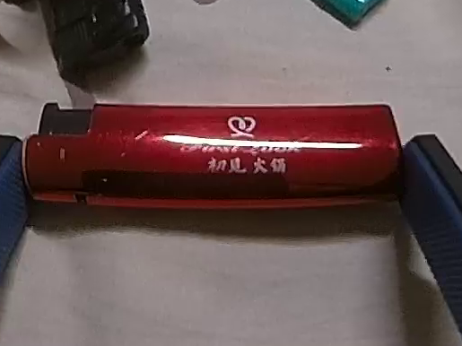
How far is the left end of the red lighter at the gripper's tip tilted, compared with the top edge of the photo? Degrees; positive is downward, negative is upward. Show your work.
Ends: left (22, 157); right (401, 151)
Result: 1
